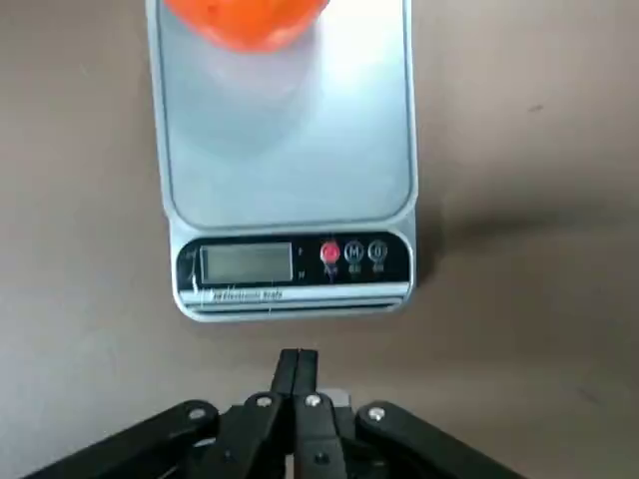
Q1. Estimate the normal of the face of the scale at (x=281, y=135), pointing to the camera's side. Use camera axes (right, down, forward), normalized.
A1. (0.07, 0.06, -1.00)

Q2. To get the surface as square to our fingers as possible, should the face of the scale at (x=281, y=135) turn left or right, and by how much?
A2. turn it left by 5°

